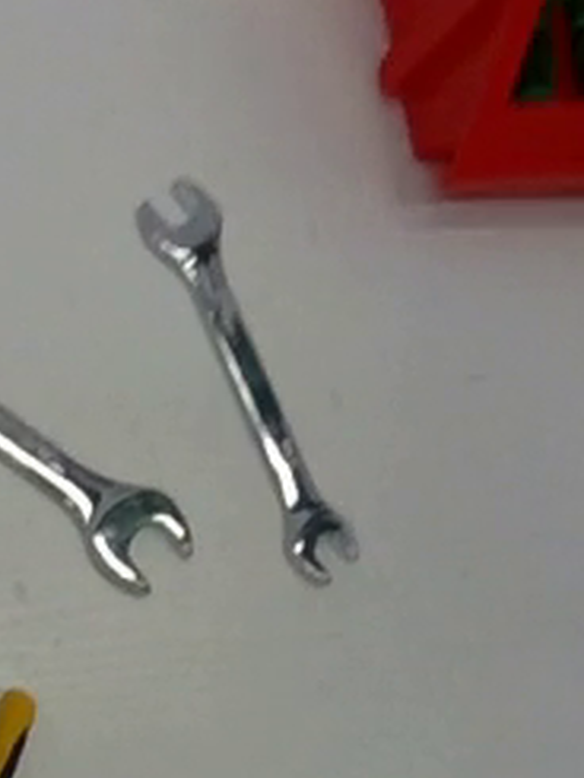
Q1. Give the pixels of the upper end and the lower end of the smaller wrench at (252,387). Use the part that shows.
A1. (165,186) and (335,580)

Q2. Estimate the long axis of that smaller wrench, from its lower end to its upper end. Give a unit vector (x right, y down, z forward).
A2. [-0.41, -0.90, 0.18]

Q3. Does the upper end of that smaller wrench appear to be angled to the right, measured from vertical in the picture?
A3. no

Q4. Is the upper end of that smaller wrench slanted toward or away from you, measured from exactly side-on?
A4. away

